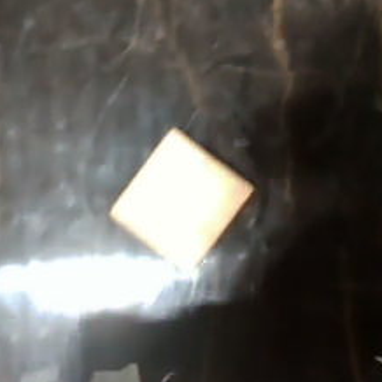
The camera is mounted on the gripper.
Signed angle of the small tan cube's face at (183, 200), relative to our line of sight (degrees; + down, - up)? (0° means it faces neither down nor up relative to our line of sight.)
-2
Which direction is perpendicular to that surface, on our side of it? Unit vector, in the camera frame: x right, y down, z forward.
x=0.02, y=-0.05, z=-1.00
